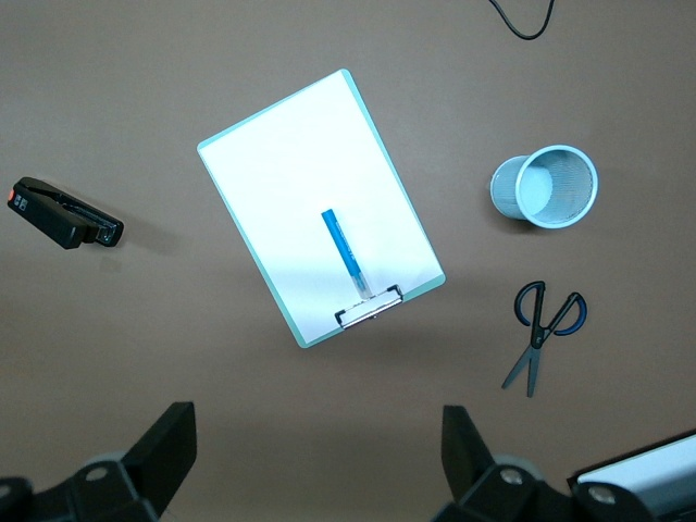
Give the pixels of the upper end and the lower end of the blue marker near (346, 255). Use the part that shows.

(325, 211) and (367, 299)

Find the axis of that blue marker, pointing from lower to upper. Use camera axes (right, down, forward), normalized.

[-0.43, -0.89, -0.17]

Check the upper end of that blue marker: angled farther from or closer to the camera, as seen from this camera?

closer

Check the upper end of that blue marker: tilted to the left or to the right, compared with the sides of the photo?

left

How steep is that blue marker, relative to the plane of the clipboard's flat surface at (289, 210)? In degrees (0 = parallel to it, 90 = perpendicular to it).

4 degrees

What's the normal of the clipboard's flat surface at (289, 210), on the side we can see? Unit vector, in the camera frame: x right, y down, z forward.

[-0.04, 0.13, -0.99]

